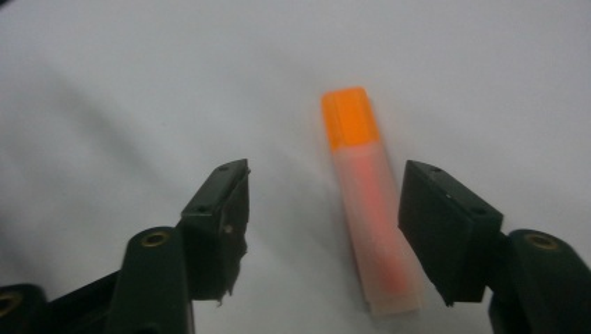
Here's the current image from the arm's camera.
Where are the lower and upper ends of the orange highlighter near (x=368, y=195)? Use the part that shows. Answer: (x=396, y=313) and (x=343, y=87)
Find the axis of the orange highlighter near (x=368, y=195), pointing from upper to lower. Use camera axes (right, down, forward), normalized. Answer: x=0.15, y=0.94, z=-0.31
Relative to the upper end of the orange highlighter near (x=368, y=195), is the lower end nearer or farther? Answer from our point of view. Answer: nearer
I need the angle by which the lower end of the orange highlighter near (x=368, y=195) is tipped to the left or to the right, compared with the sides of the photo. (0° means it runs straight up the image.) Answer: to the right by 13 deg
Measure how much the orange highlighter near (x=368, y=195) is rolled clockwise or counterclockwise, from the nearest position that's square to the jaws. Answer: counterclockwise by 11 deg
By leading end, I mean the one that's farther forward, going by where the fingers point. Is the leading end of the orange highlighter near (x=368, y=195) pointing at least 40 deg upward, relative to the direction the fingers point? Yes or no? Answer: yes
